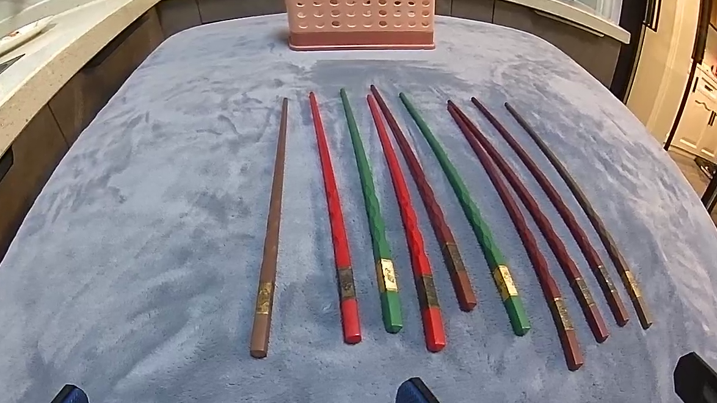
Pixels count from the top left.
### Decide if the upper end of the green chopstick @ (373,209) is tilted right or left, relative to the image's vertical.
Left.

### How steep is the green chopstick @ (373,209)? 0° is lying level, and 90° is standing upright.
1°.

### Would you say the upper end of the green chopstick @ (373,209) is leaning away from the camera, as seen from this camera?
Yes.

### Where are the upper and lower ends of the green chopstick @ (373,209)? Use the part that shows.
(341,88) and (394,332)

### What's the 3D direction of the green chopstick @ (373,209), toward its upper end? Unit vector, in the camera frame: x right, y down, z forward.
[-0.12, -0.66, 0.74]

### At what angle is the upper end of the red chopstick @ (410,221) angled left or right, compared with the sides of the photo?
15° left.

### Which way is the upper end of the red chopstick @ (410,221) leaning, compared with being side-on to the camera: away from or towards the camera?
Away from the camera.

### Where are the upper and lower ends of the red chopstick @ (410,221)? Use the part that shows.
(368,94) and (437,351)

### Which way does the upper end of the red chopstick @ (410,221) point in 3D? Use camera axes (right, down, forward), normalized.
[-0.10, -0.66, 0.74]

